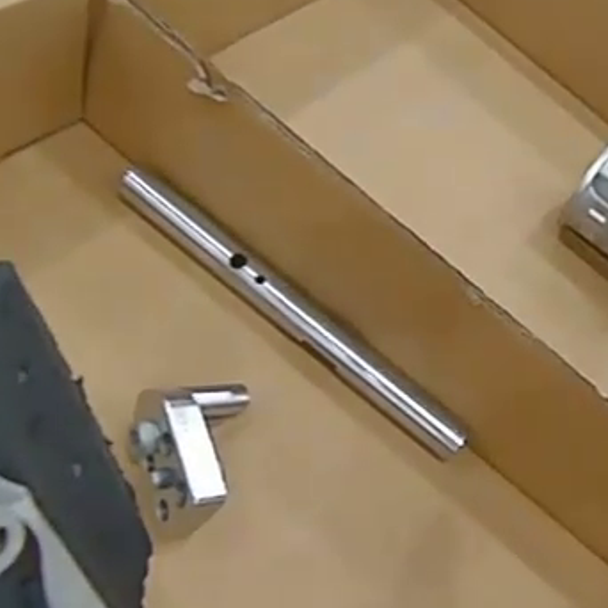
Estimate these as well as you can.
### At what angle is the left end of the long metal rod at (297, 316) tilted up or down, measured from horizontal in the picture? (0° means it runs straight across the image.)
Up by 40 degrees.

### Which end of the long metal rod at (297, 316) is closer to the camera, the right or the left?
Right.

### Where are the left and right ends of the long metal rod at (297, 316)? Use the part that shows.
(123, 173) and (461, 451)

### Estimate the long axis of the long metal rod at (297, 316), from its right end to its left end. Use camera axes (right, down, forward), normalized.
(-0.76, -0.63, 0.17)

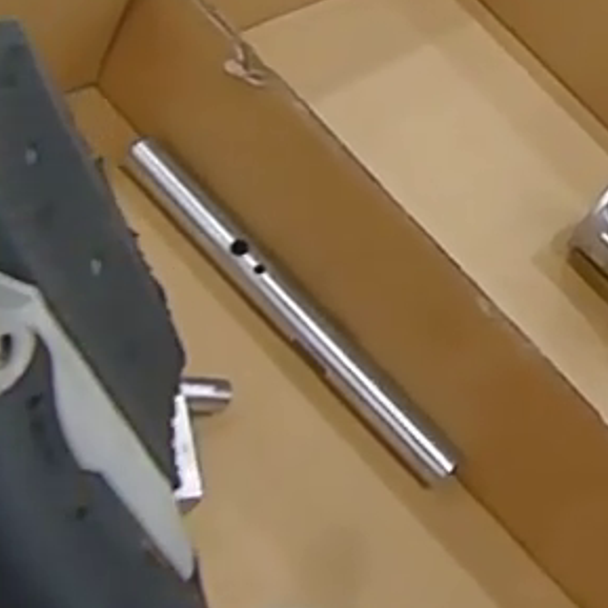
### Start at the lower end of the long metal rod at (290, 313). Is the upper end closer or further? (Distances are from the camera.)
Further.

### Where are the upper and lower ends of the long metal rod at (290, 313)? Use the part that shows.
(131, 146) and (451, 479)

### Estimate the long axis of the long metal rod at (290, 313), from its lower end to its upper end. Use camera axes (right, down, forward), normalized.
(-0.69, -0.71, 0.14)

